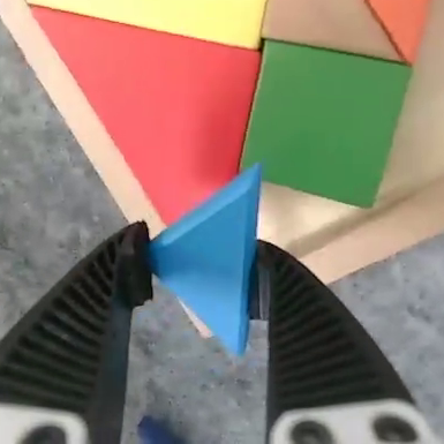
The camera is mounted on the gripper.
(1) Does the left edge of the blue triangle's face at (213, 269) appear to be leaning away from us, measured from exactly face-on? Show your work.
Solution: Normal (right, down, forward): [-0.25, 0.50, -0.83]
Result: yes
